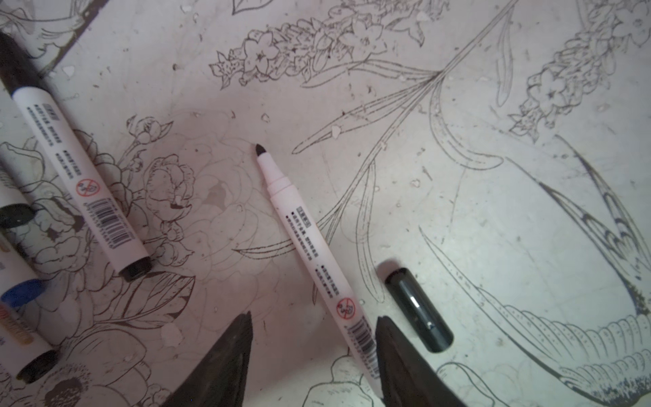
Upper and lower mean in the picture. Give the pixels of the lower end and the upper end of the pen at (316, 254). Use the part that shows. (388, 392) and (258, 144)
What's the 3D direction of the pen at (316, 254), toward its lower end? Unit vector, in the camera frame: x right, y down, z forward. [0.50, 0.86, -0.06]
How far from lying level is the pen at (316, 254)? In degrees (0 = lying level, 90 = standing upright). 4°
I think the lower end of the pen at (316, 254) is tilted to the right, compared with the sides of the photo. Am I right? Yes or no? Yes
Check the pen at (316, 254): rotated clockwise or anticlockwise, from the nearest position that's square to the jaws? Anticlockwise
